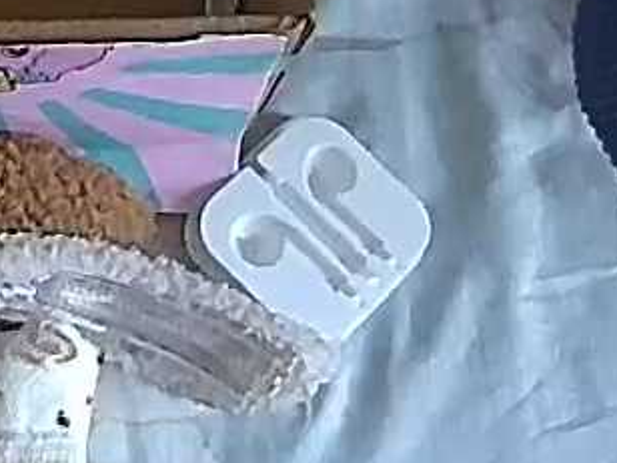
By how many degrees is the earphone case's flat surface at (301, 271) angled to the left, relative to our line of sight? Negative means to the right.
-11
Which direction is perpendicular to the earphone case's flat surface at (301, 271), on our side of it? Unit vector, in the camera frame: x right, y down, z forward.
(0.19, 0.02, -0.98)
